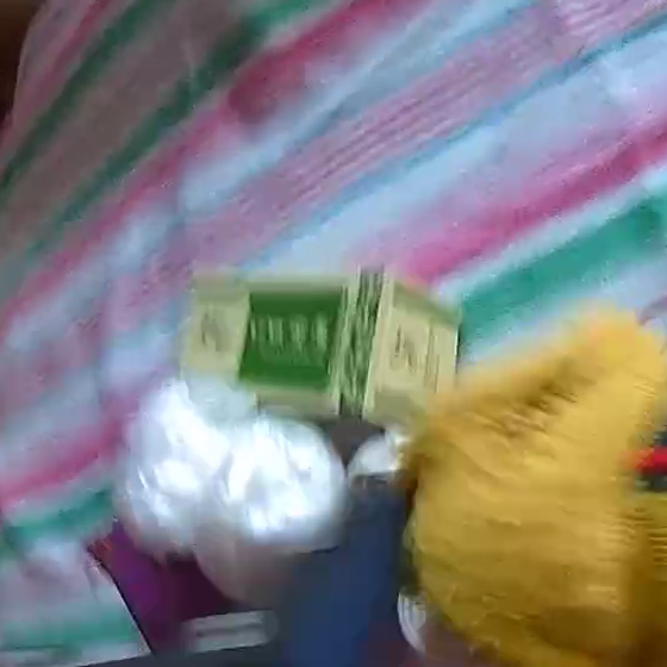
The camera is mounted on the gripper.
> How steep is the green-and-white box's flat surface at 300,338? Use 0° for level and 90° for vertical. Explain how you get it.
Normal (right, down, forward): [-0.60, -0.31, -0.74]
Up: [-0.63, -0.26, -0.73]
Result: 4 degrees
